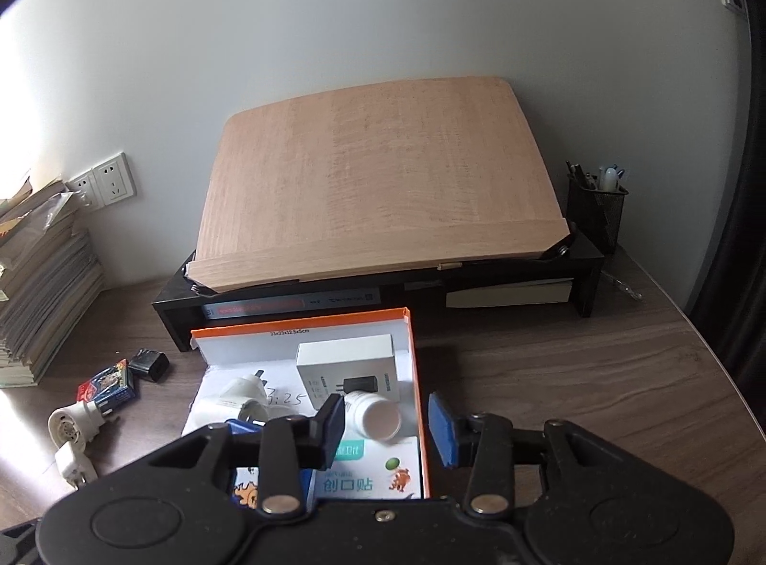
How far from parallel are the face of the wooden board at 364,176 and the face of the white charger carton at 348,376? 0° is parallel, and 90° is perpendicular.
50 degrees
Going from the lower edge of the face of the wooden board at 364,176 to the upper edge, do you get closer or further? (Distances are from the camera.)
further
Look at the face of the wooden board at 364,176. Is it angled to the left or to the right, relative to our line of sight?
to the left
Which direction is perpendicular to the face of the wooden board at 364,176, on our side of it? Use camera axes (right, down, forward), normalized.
(-0.11, -0.36, -0.93)
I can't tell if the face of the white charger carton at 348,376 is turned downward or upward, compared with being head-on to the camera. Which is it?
downward
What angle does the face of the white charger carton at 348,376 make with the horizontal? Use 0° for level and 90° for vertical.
85 degrees
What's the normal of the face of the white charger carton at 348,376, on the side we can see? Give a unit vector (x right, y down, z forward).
(0.00, 0.48, -0.88)
